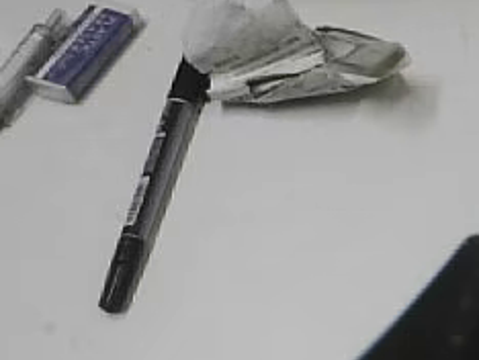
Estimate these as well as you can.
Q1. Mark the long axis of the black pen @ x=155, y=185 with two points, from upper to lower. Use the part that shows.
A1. x=199, y=64 and x=110, y=312

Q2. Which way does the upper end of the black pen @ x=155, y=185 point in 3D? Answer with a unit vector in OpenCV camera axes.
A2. [0.22, -0.84, 0.50]

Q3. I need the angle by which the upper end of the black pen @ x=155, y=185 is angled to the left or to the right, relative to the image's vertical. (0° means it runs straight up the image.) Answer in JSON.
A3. {"direction": "right", "degrees": 20}

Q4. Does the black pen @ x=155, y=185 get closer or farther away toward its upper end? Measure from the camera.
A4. farther away

